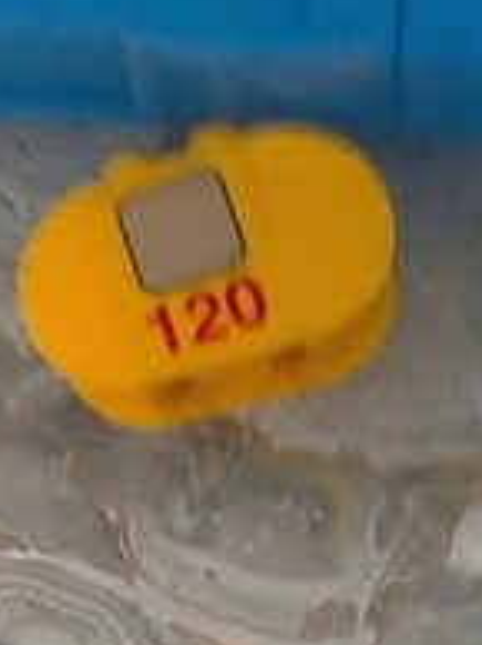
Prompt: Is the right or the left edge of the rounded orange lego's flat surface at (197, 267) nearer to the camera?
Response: right

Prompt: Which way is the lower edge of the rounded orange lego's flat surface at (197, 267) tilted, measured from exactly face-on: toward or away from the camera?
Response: toward

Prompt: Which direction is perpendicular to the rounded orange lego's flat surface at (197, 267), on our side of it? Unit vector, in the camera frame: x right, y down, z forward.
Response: (-0.10, -0.26, -0.96)

